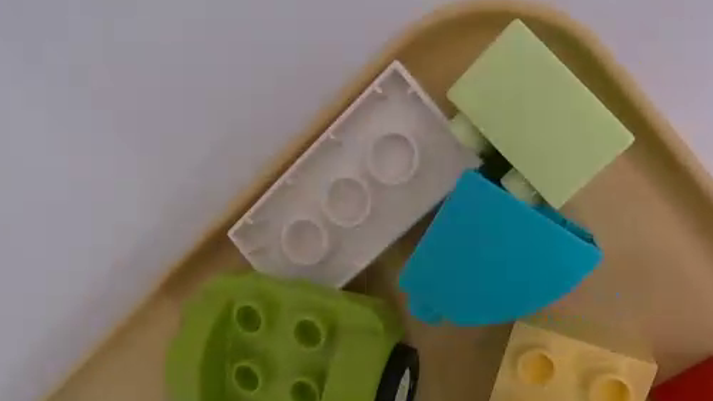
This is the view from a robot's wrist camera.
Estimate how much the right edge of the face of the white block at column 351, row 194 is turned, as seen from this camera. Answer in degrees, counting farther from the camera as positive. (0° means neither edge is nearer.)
-23

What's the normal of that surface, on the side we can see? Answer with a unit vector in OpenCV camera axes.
x=-0.38, y=0.04, z=-0.92

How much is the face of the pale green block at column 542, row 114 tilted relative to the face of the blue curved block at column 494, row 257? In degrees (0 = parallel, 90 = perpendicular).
5°.

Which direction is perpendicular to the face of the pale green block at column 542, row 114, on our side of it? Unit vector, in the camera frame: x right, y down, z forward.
x=-0.33, y=0.01, z=-0.94

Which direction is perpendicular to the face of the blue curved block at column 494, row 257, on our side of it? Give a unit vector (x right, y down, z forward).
x=-0.36, y=0.08, z=-0.93

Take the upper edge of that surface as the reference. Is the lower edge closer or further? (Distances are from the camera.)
Further.

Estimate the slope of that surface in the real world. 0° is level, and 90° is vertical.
2°.

